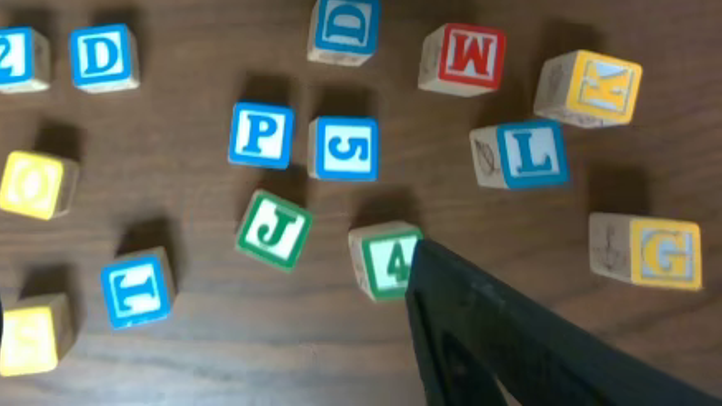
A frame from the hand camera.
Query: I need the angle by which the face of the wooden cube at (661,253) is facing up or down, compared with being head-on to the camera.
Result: down by 7°
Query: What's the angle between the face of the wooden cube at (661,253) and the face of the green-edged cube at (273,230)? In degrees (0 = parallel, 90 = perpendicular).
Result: 1°
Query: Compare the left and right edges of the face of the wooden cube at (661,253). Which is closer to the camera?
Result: the left edge
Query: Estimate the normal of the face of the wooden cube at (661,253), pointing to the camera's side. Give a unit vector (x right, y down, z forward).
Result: (0.21, 0.06, -0.98)
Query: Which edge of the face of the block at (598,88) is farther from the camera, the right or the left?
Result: the right edge
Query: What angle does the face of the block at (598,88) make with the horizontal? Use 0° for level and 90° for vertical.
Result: 2°
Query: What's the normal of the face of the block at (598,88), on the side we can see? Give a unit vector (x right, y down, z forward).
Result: (0.20, 0.08, -0.98)
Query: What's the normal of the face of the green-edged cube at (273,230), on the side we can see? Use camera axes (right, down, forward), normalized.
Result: (0.21, 0.04, -0.98)
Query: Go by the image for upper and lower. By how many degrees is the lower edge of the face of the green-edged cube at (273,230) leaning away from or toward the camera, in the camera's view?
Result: away from the camera by 6°
